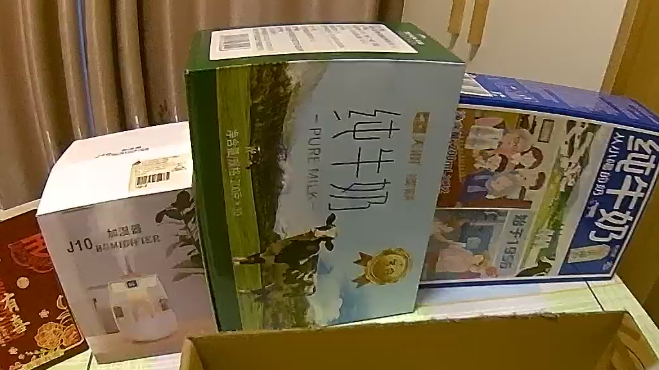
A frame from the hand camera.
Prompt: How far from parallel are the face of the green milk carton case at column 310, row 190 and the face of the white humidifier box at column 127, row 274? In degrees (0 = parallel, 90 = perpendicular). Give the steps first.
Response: Normal (right, down, forward): x=0.21, y=0.51, z=-0.83
Other normal: x=0.21, y=0.50, z=-0.84
Result: 1°

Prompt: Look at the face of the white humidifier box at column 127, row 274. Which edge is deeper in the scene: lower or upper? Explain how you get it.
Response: Normal (right, down, forward): x=0.21, y=0.50, z=-0.84
Result: lower

